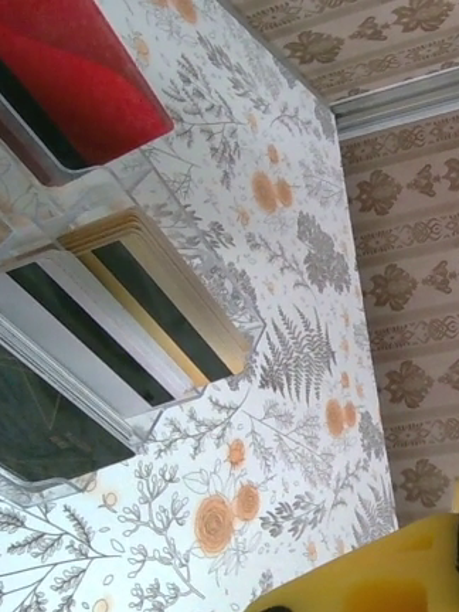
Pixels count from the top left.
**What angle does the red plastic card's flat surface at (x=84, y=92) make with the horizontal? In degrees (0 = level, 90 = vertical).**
63°

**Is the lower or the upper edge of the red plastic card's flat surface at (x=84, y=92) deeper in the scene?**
The lower edge

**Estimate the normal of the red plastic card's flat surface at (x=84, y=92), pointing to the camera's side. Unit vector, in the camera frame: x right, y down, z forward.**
[0.11, 0.53, -0.84]

